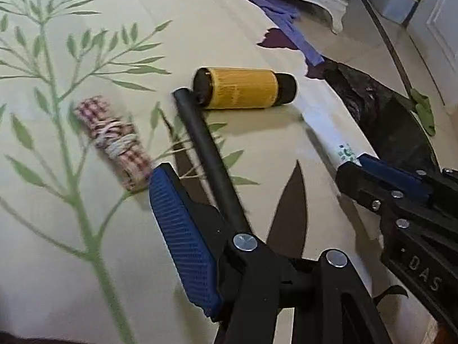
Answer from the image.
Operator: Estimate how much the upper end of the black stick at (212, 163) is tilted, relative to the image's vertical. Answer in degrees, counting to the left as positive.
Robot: 23
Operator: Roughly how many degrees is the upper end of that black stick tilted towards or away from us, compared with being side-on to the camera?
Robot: 23 degrees away
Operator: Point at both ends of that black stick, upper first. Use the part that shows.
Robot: (178, 89) and (241, 238)
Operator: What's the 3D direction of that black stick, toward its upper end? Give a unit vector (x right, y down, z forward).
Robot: (-0.40, -0.86, 0.32)
